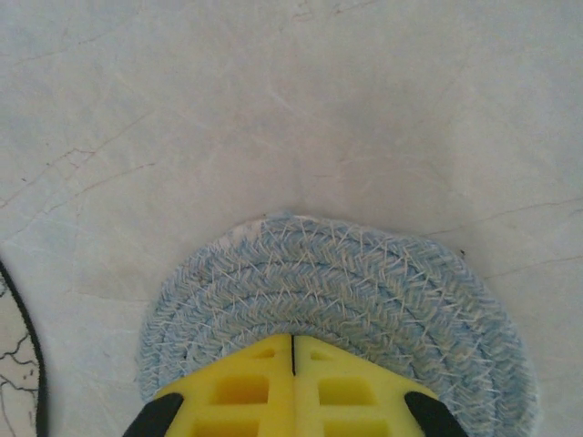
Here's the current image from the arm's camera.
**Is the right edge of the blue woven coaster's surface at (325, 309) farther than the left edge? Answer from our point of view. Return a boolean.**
False

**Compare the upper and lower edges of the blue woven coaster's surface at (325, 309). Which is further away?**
Lower.

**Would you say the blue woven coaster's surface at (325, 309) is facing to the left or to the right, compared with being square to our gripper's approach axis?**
Left.

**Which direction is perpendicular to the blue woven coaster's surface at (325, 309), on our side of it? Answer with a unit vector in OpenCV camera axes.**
[-0.23, 0.22, -0.95]

